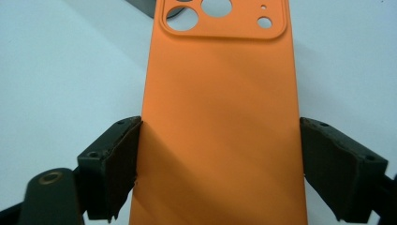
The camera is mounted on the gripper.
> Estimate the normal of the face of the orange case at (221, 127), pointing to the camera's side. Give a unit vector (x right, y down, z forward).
x=-0.03, y=-0.23, z=-0.97
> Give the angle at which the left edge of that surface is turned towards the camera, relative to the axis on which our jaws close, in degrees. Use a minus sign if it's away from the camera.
-2
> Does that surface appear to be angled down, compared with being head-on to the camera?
no
